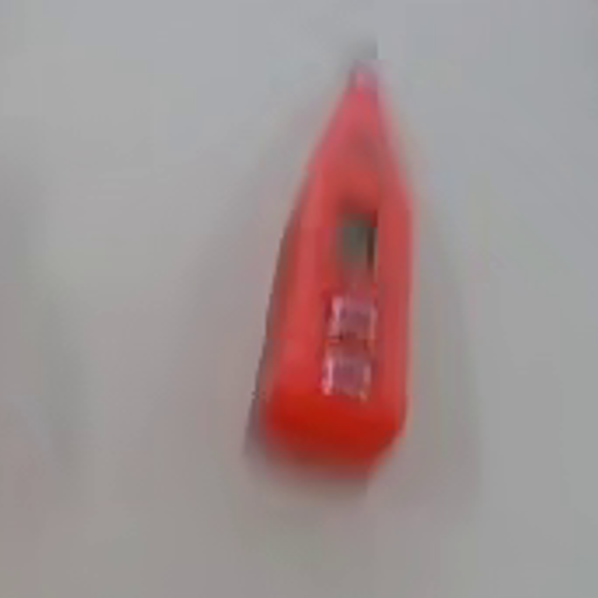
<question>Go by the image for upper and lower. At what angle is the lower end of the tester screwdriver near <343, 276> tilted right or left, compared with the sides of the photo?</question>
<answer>4 degrees left</answer>
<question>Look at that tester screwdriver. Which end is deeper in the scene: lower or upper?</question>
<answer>upper</answer>
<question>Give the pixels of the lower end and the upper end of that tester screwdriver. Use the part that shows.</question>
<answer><328, 473> and <358, 65></answer>
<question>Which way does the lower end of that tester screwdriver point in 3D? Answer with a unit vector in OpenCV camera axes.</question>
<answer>x=-0.04, y=0.56, z=-0.83</answer>
